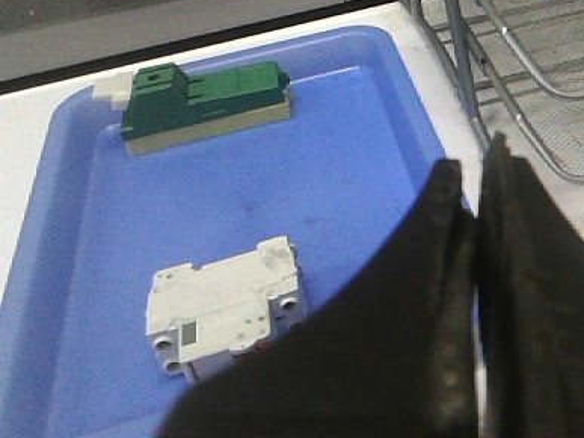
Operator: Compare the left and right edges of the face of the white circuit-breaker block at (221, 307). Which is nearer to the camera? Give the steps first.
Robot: Normal (right, down, forward): [-0.21, -0.69, -0.69]
Result: The right edge.
